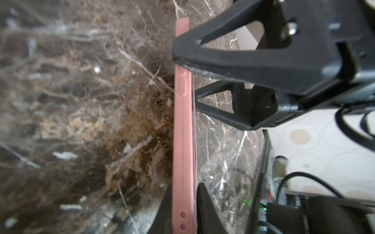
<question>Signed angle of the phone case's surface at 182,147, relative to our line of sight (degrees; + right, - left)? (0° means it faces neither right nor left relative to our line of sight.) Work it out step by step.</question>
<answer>Normal (right, down, forward): (-0.05, -0.31, -0.95)
Result: -5</answer>
